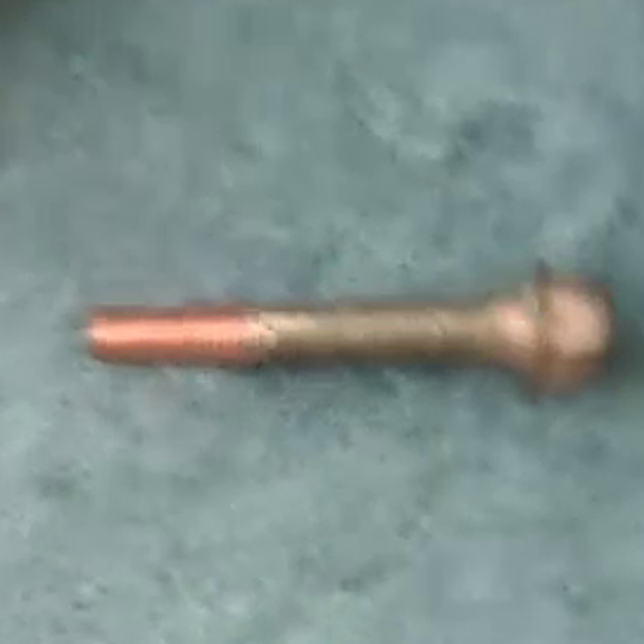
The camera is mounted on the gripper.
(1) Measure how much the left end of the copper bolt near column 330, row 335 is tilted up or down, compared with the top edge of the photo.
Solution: down by 1 degree
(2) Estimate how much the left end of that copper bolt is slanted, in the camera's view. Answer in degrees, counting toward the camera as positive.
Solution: -10
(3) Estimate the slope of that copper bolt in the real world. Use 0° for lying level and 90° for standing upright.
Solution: 5 degrees
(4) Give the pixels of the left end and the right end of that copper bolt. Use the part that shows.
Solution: column 88, row 338 and column 611, row 331
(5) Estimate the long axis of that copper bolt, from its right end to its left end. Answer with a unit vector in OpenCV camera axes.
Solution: [-0.98, -0.01, 0.18]
